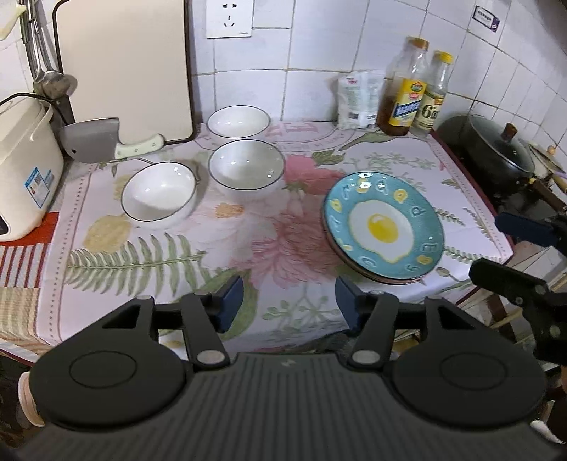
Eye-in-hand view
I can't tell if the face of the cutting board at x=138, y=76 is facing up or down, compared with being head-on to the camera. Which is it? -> Down.
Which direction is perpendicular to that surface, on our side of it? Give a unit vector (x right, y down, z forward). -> x=0.21, y=0.72, z=-0.66
